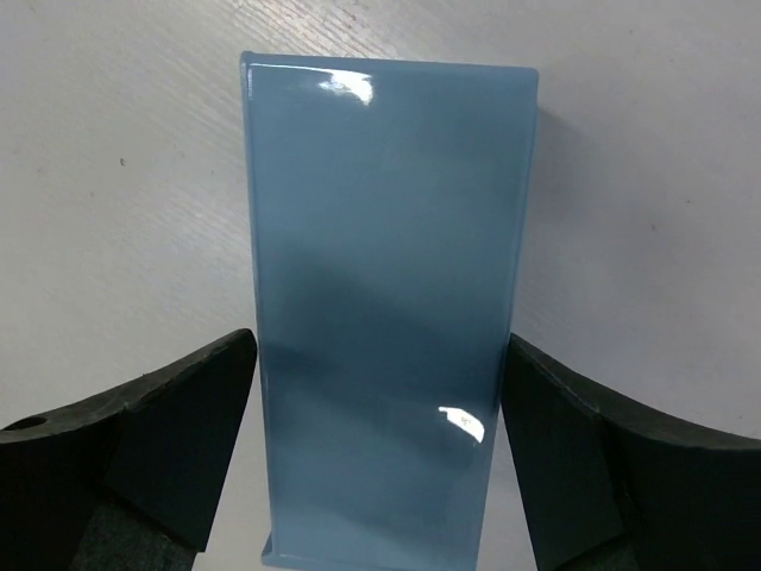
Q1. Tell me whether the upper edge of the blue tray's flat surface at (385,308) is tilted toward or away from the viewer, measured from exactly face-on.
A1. Toward

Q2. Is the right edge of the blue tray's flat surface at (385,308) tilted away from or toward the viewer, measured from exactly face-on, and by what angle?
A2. 5° toward

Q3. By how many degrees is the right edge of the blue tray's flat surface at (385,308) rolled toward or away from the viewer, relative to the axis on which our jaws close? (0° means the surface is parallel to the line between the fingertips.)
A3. 4° toward

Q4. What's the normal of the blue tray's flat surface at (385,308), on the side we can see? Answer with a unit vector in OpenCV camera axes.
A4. [-0.10, 0.32, -0.94]

